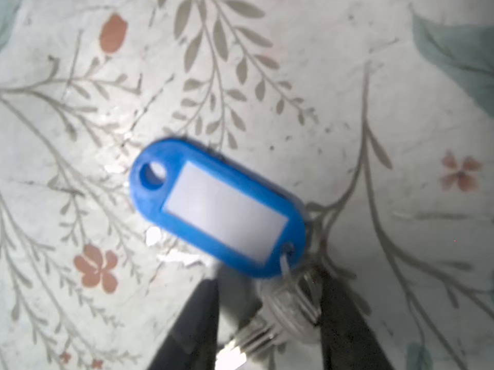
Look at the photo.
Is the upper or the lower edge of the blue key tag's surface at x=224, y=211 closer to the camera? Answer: Upper
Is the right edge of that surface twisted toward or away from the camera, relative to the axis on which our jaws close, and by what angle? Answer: Toward by 2°
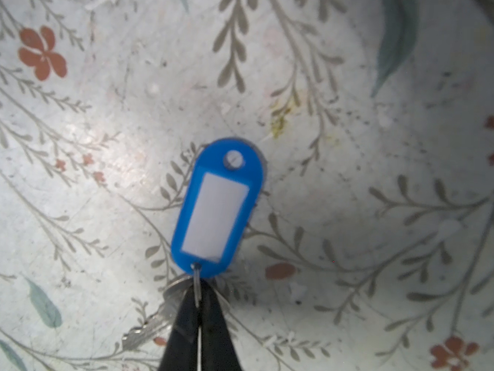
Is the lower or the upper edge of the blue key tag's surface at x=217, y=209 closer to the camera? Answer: Upper
